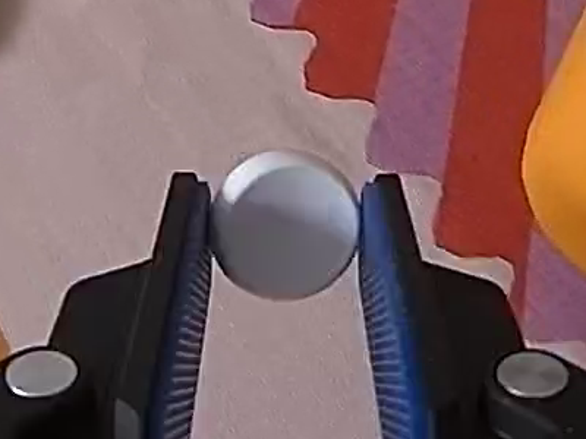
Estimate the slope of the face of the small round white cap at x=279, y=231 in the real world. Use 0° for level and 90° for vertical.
41°
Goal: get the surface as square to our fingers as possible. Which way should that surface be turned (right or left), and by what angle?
turn it 3° left
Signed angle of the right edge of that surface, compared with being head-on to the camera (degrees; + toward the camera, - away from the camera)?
-3
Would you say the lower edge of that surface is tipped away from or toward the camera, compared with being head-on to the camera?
away
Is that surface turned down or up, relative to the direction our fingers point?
up
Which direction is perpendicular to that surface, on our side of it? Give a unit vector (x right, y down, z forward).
x=0.07, y=0.19, z=-0.98
